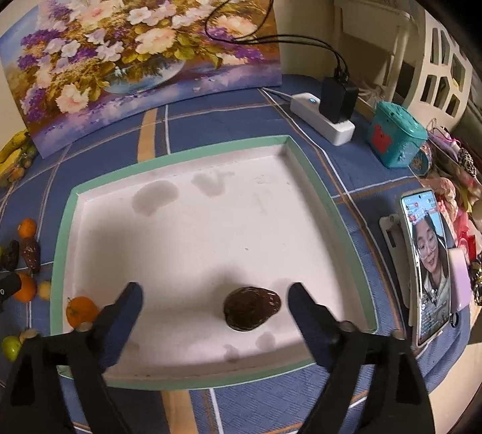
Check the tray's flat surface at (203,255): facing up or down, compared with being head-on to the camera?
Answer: Up
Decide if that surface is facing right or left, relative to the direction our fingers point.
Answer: Left
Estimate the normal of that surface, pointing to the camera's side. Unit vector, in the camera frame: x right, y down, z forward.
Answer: x=0.00, y=-0.52, z=-0.86
